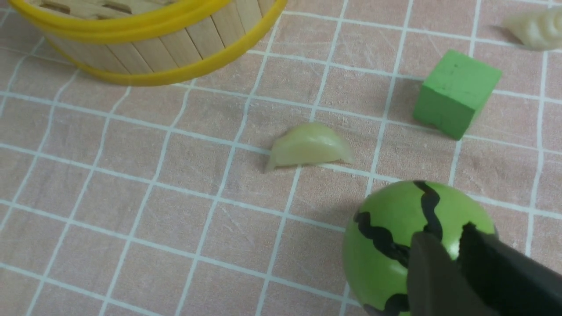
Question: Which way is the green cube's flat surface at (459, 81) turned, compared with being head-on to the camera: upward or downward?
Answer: Upward

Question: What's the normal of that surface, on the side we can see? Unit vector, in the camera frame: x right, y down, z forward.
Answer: [-0.10, -0.47, -0.88]

